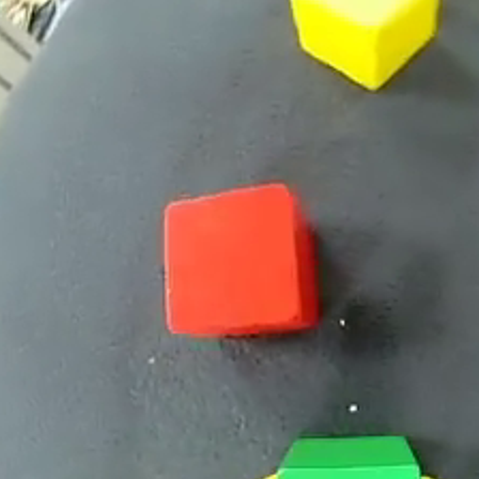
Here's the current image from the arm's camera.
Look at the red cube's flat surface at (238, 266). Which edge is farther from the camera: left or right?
the left edge
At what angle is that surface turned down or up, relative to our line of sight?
up by 10 degrees
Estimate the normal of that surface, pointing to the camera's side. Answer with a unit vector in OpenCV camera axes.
[-0.31, -0.23, -0.92]
